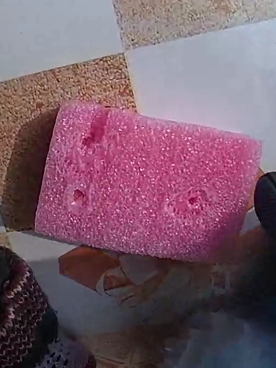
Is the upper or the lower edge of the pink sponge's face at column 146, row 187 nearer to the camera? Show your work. Normal (right, down, forward): x=0.02, y=0.28, z=-0.96
Result: upper
